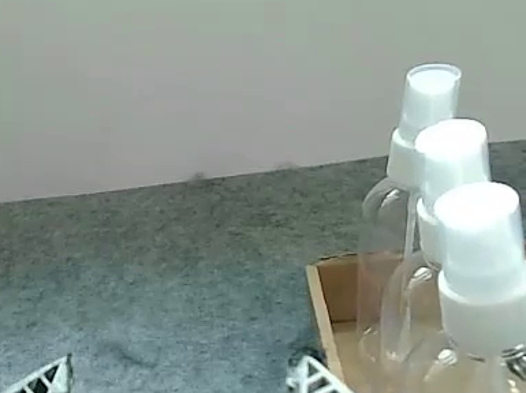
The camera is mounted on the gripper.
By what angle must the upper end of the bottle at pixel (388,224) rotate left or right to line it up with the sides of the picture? Turn it left by 14°
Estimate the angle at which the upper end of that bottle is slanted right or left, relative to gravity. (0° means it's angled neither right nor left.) Right by 6°
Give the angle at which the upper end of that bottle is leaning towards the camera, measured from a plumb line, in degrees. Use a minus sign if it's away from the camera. 7
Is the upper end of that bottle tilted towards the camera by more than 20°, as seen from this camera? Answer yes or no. Yes
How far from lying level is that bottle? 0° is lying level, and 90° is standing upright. 81°
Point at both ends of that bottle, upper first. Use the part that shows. (429,63) and (350,371)
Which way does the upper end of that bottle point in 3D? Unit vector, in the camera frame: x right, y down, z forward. (0.03, -0.77, -0.64)
